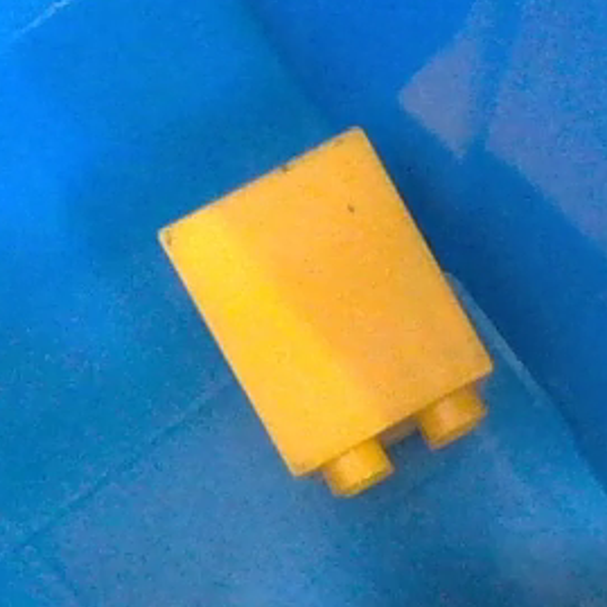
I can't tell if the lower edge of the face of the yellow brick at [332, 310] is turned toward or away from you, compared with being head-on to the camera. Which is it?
Toward.

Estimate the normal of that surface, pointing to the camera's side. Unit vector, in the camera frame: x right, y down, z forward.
[-0.13, -0.21, -0.97]

